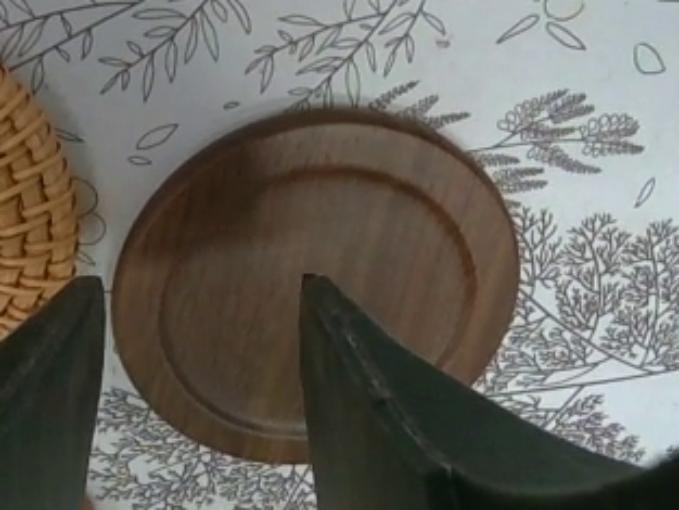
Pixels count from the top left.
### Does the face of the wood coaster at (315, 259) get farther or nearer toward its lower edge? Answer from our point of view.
farther

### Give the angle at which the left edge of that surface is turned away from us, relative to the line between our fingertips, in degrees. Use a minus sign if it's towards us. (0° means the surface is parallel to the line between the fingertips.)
-5

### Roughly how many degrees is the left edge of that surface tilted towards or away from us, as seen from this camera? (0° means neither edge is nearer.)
towards by 13°

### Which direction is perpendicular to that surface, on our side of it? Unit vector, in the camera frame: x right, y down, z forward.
[0.22, 0.49, -0.85]

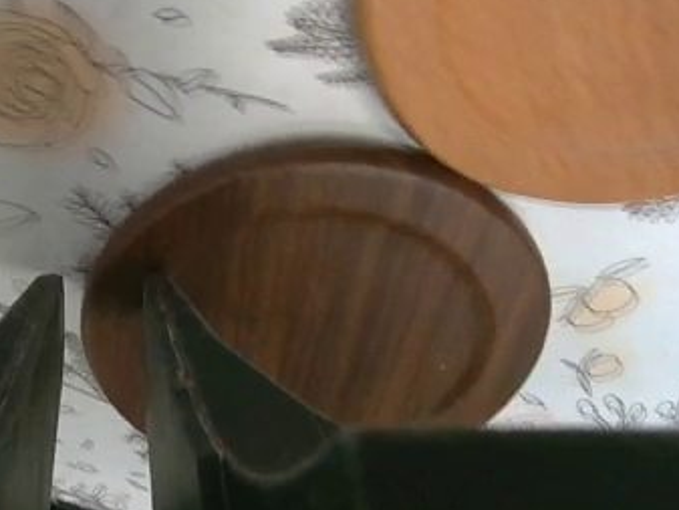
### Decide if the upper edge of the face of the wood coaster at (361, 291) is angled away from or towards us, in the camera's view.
towards

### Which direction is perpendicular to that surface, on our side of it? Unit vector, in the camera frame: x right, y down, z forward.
[0.12, 0.62, -0.78]

